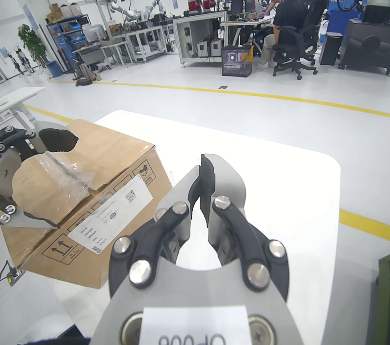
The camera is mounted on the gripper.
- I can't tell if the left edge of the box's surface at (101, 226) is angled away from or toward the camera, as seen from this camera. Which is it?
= toward
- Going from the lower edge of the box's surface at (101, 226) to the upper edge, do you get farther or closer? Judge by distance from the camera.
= closer
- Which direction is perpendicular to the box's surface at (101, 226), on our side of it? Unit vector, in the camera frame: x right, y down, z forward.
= x=0.78, y=0.34, z=-0.52
